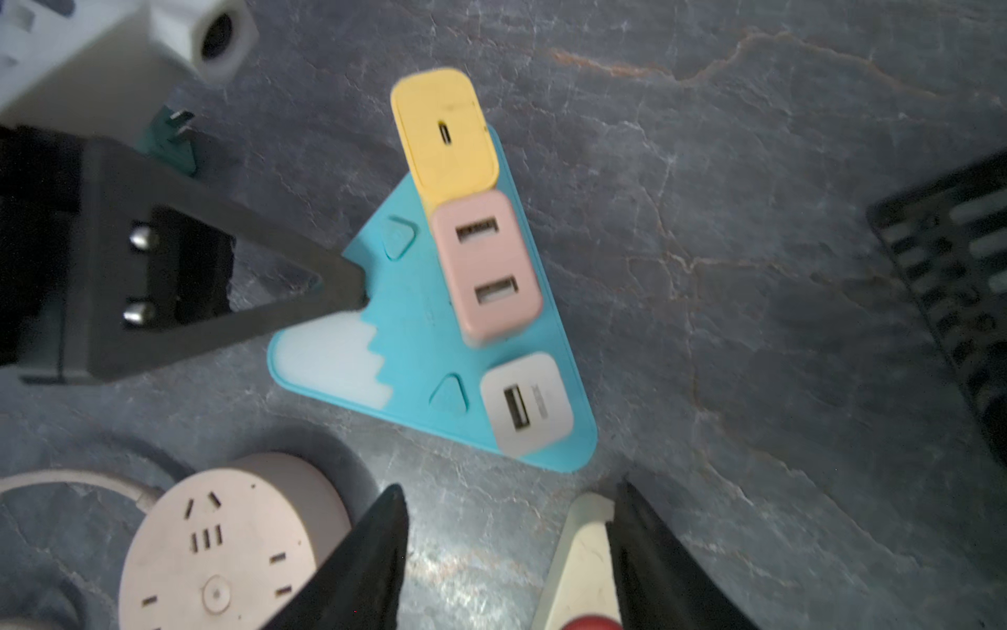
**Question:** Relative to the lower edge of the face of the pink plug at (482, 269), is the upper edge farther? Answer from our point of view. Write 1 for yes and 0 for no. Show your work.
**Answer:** Normal (right, down, forward): x=0.06, y=-0.27, z=-0.96
Result: 1

